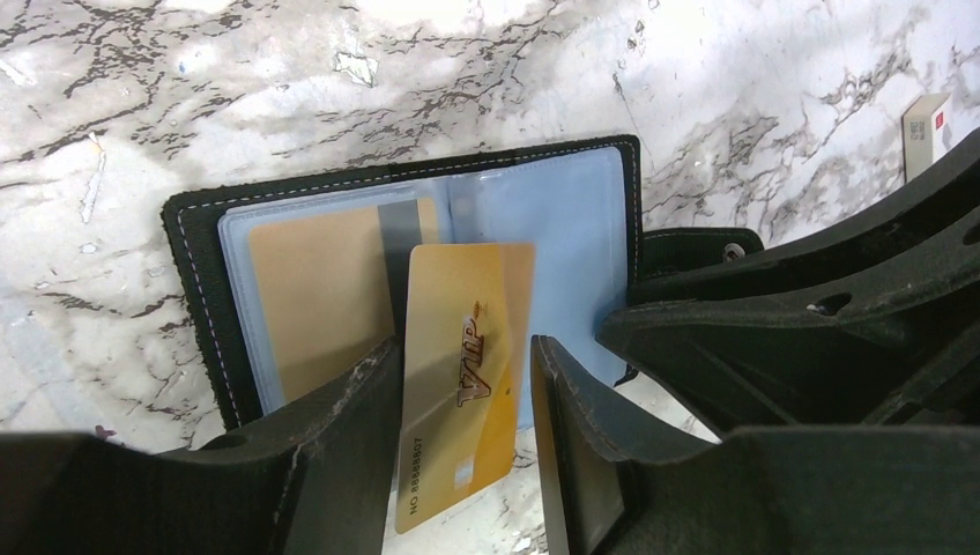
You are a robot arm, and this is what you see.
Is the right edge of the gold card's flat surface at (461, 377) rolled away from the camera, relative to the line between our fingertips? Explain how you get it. Normal (right, down, forward): x=0.73, y=0.15, z=-0.66
Line between the fingertips: x=1.00, y=0.00, z=0.00
Result: yes
